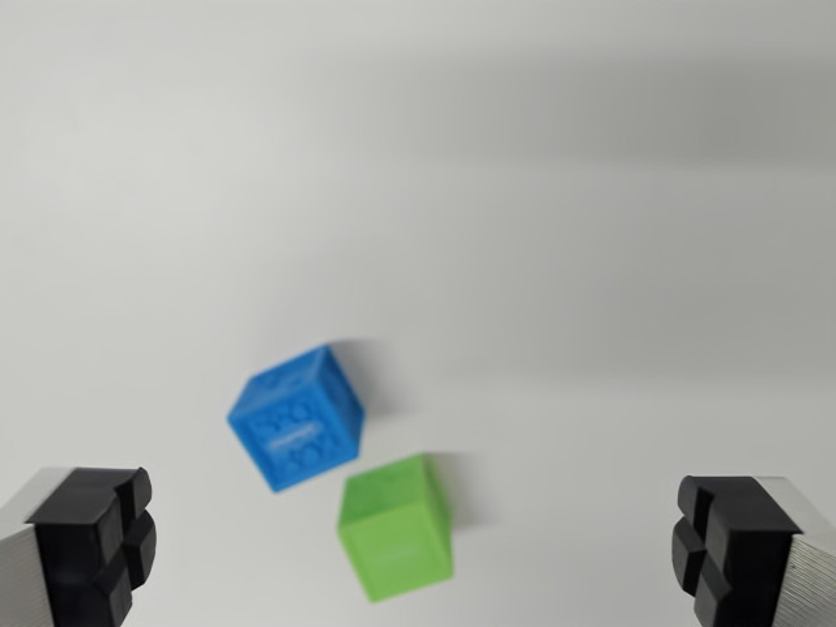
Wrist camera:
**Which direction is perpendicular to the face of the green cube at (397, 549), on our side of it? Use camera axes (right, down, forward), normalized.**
[-0.01, 0.26, -0.97]

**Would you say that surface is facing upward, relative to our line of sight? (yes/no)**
No.

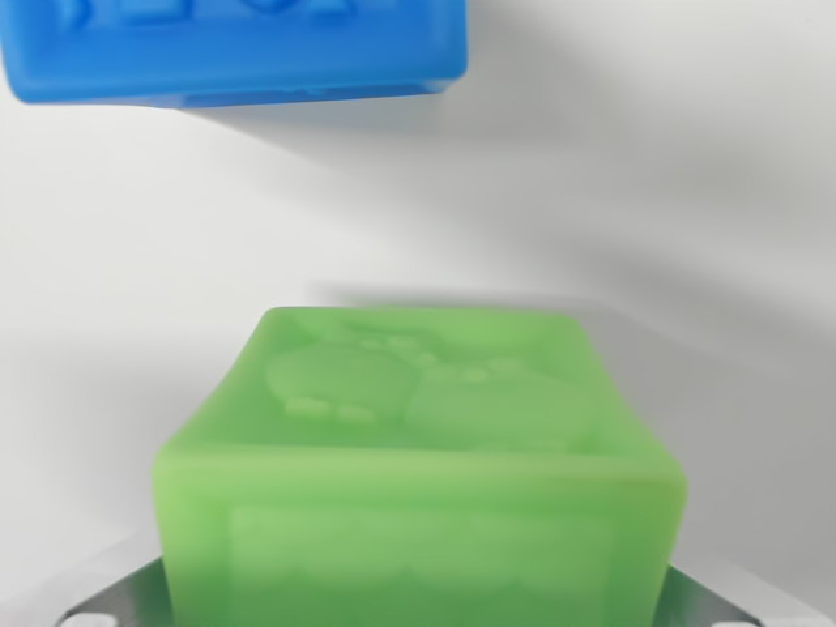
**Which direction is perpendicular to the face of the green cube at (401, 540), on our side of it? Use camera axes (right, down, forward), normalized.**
[-0.02, 0.43, -0.90]

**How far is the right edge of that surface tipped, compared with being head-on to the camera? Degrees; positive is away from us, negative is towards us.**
-3

